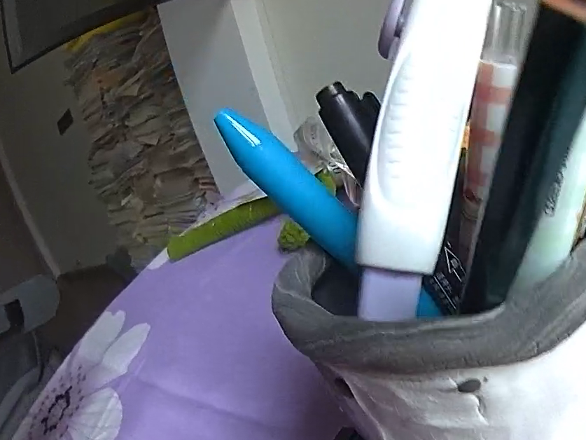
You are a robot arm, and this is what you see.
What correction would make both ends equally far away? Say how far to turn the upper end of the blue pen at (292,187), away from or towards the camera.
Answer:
0°
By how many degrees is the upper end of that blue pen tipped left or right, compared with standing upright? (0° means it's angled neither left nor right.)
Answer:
22° left
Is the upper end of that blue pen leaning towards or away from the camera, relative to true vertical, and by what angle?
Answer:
16° away from the camera
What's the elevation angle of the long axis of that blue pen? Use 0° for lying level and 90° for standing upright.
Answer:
63°
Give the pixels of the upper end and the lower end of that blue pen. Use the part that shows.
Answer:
(220,110) and (367,263)
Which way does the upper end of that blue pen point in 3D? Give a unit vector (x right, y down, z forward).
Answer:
[-0.72, -0.69, -0.05]
